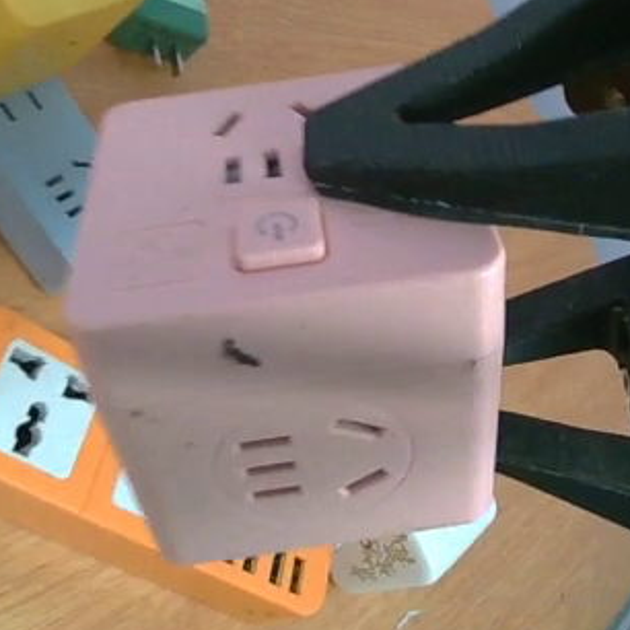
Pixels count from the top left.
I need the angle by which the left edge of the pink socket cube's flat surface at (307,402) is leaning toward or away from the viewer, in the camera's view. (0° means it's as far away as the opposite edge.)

7° toward

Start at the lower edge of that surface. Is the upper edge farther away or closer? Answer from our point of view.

Closer

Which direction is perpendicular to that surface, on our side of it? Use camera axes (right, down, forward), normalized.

[0.08, 0.64, -0.76]

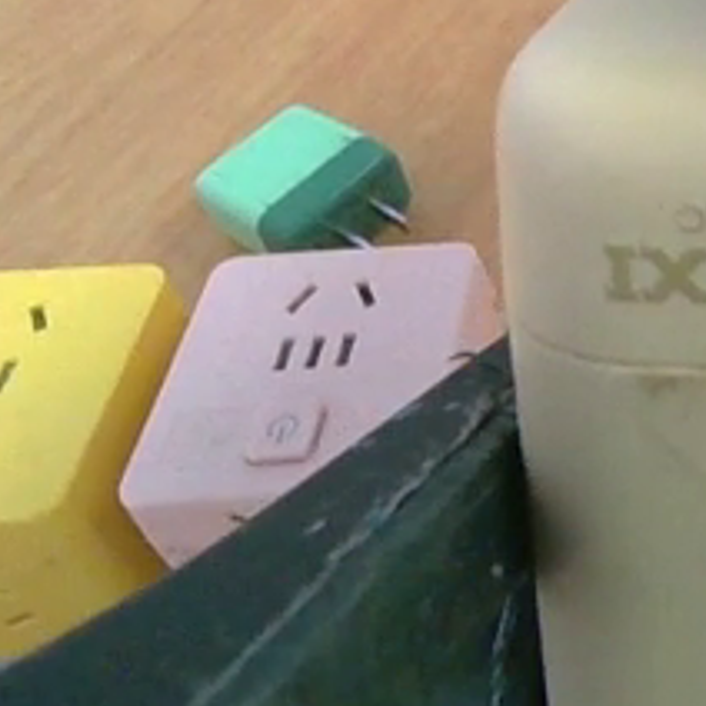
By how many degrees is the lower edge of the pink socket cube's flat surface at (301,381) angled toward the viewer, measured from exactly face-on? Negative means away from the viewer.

36

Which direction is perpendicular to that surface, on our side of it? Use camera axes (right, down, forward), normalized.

[-0.31, -0.57, -0.76]

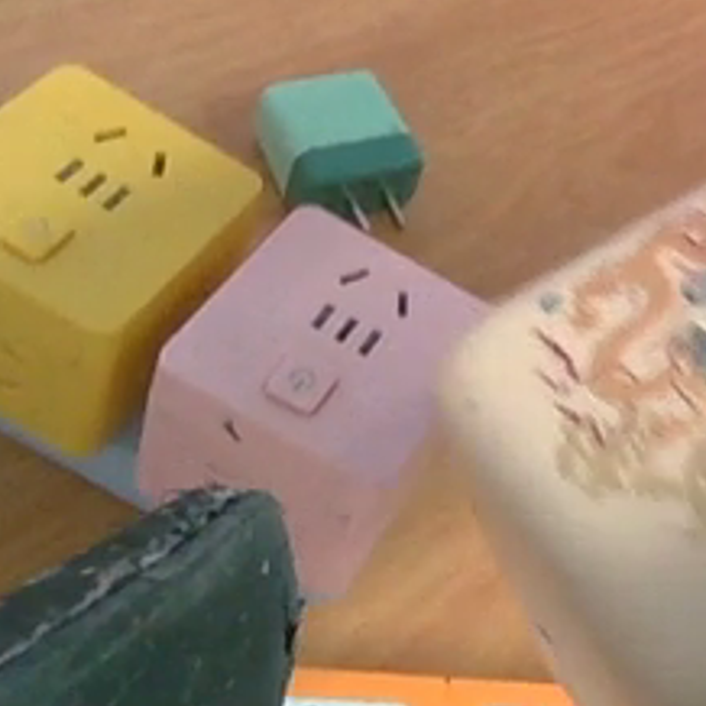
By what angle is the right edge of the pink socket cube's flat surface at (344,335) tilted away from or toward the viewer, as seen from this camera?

12° away

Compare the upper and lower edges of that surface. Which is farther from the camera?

Upper

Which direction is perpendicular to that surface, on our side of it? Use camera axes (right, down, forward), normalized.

[0.18, -0.53, -0.83]

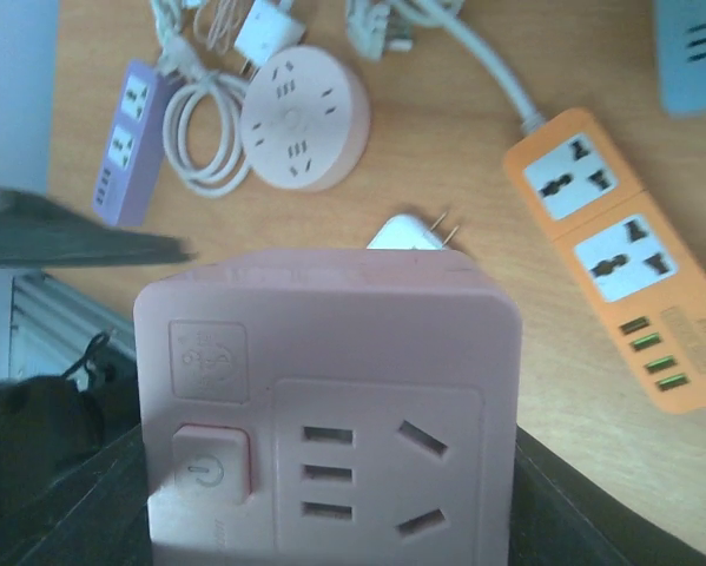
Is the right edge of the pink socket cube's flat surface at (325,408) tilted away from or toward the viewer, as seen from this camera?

Toward

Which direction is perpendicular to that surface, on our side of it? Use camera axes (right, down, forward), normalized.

[-0.10, 0.13, -0.99]

